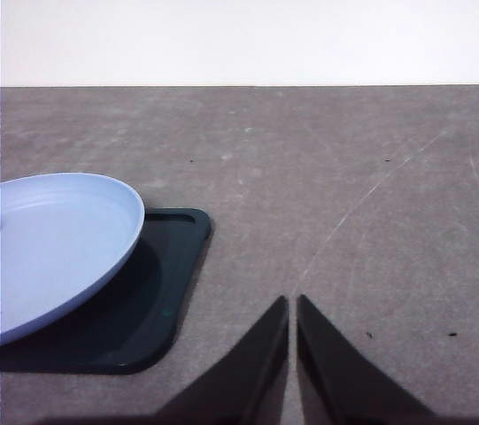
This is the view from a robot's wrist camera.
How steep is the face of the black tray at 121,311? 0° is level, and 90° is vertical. 1 degree.
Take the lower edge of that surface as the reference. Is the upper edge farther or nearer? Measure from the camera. Farther.
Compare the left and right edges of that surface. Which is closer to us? The right edge.
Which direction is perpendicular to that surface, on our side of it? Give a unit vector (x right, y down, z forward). x=-0.10, y=-0.83, z=-0.54
